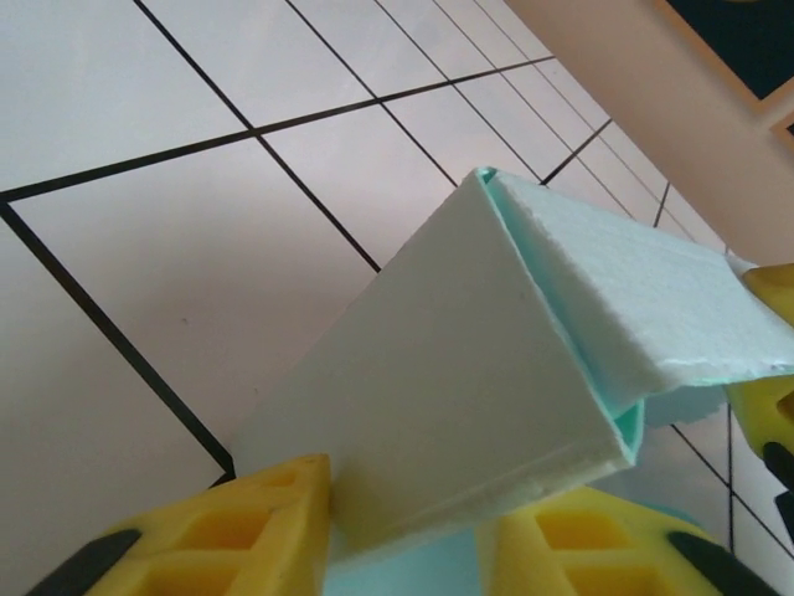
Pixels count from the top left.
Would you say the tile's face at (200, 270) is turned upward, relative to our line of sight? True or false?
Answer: true
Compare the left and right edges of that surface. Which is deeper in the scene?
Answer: right
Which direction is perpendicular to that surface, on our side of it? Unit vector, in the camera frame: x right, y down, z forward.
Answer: [0.55, -0.51, -0.66]
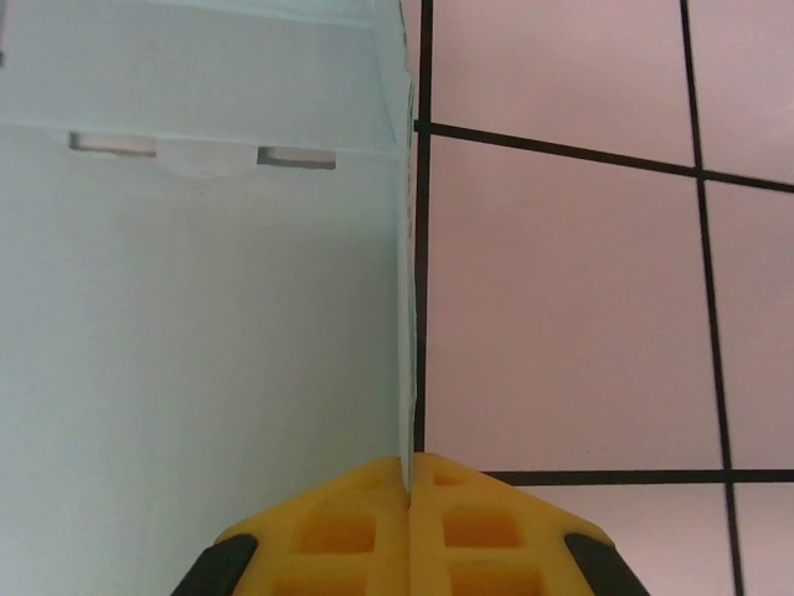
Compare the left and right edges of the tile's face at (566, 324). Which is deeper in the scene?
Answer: right
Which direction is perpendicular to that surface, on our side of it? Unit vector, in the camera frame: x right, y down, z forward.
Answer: [0.24, -0.19, -0.95]
